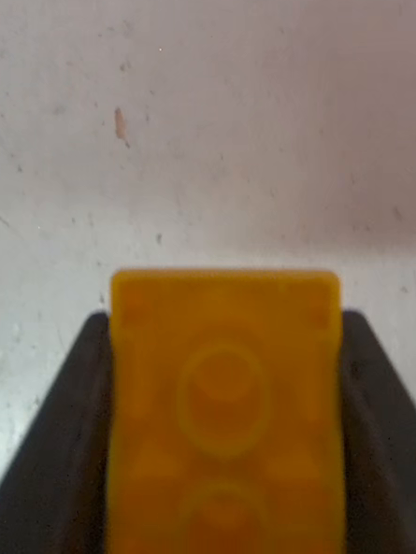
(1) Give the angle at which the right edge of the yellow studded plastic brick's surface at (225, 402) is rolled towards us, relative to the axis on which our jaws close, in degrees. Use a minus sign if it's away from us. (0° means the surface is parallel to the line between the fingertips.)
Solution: -2
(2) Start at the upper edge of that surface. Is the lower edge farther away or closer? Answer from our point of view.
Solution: farther away
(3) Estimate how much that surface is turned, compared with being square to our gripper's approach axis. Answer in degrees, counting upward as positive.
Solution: 44
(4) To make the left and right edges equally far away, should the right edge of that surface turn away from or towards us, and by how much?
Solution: turn it 4° towards us
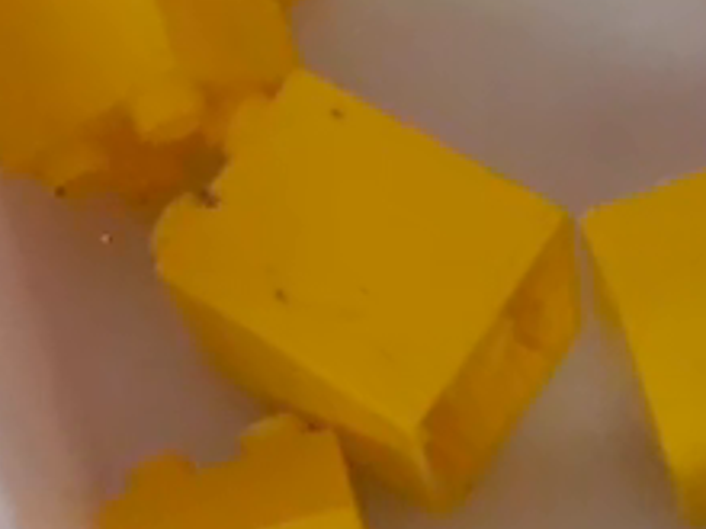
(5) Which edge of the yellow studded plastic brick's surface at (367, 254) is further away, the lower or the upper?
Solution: upper
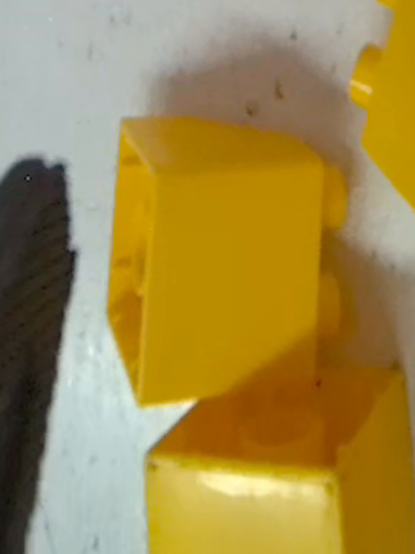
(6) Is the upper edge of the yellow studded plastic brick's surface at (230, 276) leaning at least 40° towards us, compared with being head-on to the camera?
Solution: no
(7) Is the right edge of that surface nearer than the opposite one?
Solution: no
